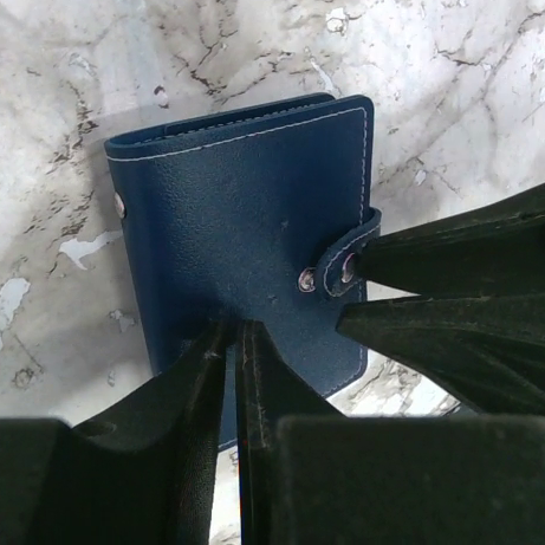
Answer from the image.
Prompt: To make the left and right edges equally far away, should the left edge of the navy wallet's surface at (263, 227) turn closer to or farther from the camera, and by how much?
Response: turn it 32° farther from the camera

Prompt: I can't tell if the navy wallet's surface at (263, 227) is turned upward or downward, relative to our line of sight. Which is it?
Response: down

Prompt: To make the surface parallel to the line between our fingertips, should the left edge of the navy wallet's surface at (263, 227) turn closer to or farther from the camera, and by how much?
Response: turn it 29° farther from the camera

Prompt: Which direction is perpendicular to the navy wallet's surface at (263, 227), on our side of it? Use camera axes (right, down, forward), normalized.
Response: x=0.53, y=0.38, z=-0.76

